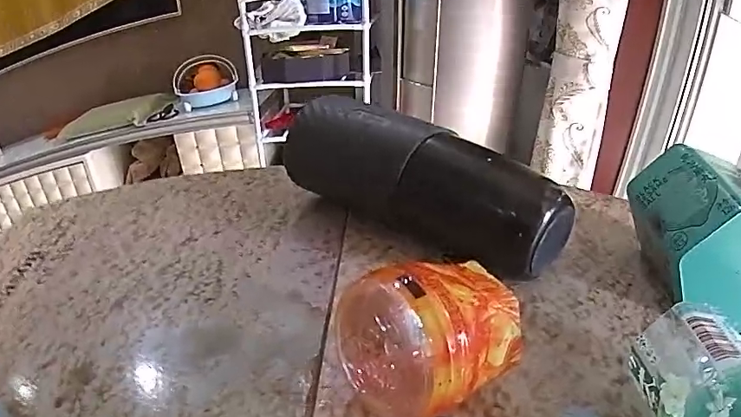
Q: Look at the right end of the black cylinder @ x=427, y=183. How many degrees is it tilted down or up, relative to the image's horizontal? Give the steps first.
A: Ends: right x=559, y=253; left x=288, y=131
Result: 24° down
